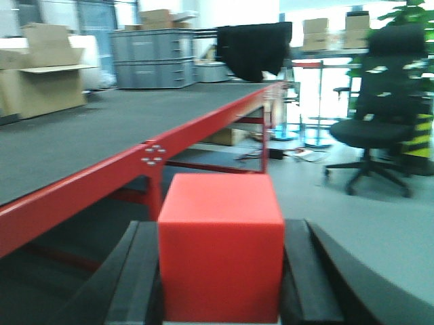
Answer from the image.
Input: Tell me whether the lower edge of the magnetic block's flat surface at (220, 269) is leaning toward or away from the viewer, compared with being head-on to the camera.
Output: Away
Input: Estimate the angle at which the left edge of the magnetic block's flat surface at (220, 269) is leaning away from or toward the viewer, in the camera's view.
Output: 1 degree toward
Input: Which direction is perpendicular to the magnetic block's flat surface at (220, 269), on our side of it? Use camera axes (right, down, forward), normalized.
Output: (0.01, 0.40, -0.92)
